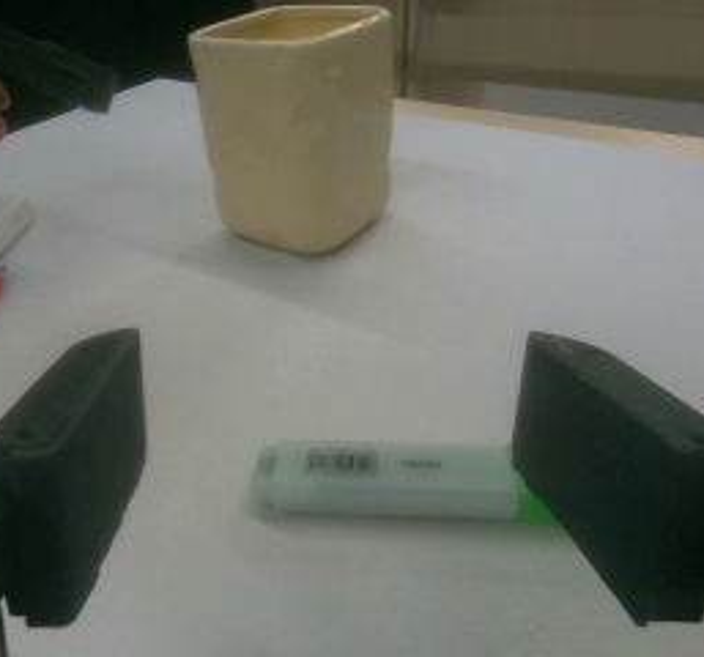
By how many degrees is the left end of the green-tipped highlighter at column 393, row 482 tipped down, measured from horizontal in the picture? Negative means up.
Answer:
-1
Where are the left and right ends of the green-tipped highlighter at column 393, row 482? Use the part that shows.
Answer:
column 253, row 479 and column 546, row 484
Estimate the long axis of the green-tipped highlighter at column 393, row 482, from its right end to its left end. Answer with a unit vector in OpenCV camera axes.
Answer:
(-1.00, 0.02, 0.04)
